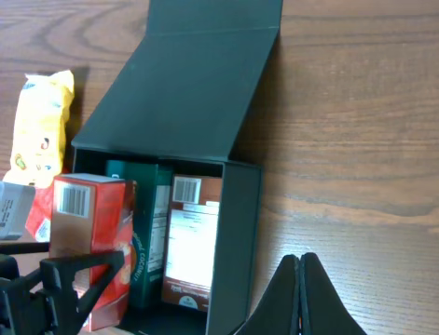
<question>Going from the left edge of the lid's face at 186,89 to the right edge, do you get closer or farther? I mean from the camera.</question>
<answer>Closer.</answer>
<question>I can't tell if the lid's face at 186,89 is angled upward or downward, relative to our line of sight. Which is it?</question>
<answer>Up.</answer>
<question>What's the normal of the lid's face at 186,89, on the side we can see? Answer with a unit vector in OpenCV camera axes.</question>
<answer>[-0.42, -0.49, -0.76]</answer>
